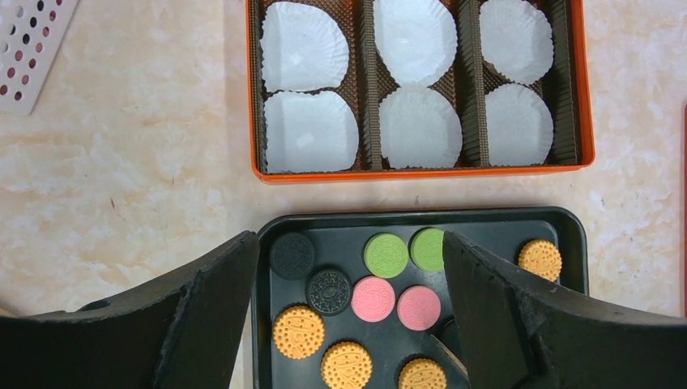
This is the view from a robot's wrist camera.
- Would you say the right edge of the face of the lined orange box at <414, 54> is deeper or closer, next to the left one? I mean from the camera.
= Deeper
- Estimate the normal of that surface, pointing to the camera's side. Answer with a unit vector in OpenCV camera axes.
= x=0.13, y=-0.03, z=-0.99
